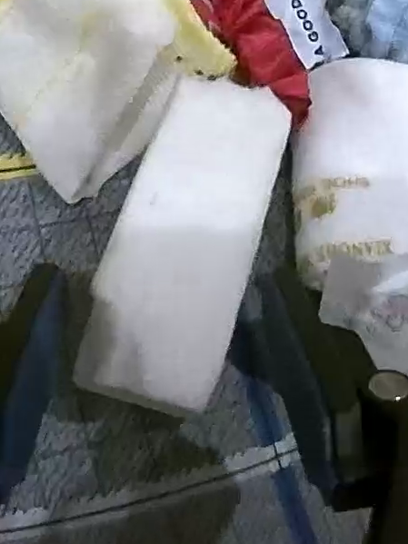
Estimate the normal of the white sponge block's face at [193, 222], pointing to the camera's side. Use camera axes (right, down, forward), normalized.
x=0.15, y=-0.18, z=-0.97
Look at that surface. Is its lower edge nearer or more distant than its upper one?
Nearer.
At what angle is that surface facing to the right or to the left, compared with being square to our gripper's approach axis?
To the right by 5 deg.
